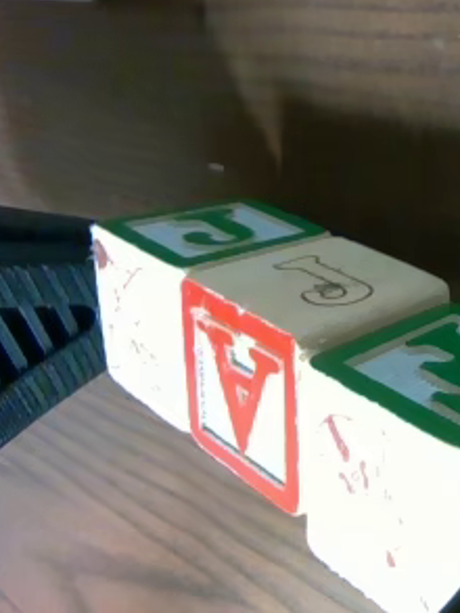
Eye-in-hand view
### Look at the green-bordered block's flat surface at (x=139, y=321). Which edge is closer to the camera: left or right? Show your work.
Normal (right, down, forward): x=-0.83, y=0.25, z=-0.50
Result: the right edge

